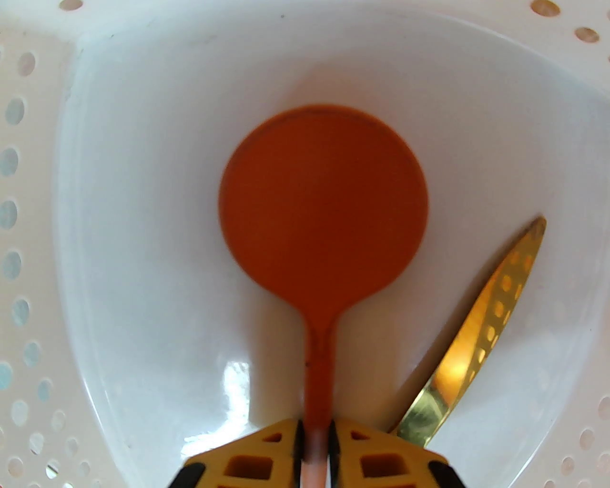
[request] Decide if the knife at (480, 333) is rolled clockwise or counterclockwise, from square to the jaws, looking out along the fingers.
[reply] clockwise
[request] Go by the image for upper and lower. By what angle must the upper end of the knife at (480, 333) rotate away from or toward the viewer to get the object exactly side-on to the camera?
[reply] turn it away from the viewer by 14°
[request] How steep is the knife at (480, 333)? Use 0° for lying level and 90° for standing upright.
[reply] 1°
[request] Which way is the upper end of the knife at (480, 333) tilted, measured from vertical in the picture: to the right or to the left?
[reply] to the right
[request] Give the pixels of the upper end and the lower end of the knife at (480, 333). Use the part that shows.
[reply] (536, 213) and (404, 442)
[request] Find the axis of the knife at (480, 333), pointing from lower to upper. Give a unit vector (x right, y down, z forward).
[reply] [0.37, -0.91, -0.20]
